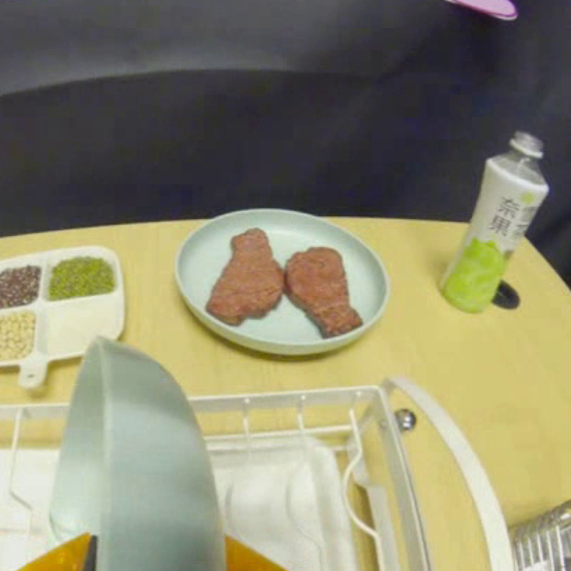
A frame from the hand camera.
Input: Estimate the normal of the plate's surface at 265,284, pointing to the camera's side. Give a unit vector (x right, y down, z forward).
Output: [0.01, -0.73, -0.69]
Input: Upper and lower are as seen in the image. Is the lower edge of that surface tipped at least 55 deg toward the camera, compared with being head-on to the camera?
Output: No.
